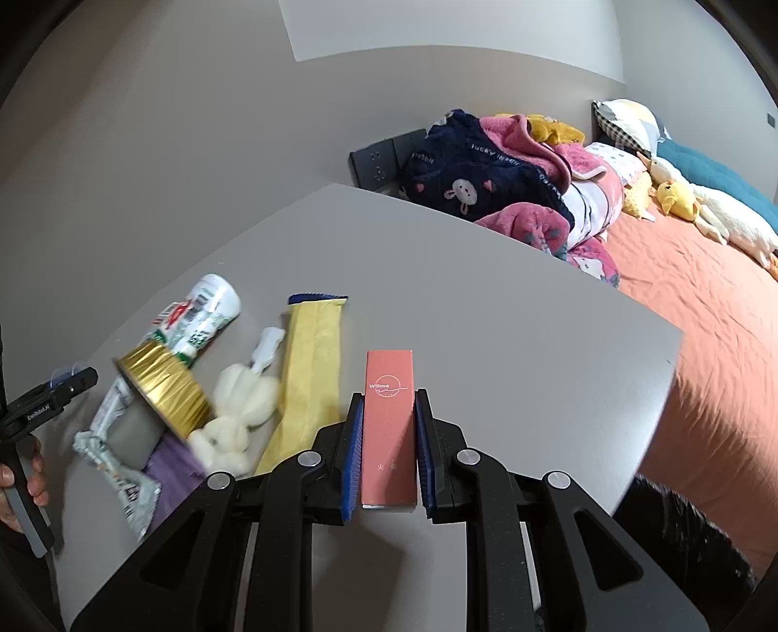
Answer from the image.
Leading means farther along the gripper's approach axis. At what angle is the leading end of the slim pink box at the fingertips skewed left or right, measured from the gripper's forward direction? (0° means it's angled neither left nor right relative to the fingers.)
1 deg left

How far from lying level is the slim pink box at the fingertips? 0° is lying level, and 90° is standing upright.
0 deg

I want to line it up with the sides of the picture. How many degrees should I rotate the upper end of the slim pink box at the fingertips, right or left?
turn it 1 deg right

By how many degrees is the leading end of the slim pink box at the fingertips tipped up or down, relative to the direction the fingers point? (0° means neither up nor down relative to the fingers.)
33 deg up

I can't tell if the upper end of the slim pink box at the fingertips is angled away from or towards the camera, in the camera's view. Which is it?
away from the camera

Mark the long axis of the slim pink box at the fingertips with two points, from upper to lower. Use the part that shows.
(386, 350) and (389, 508)

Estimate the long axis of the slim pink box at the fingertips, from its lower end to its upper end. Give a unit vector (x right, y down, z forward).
[-0.02, -0.72, 0.69]

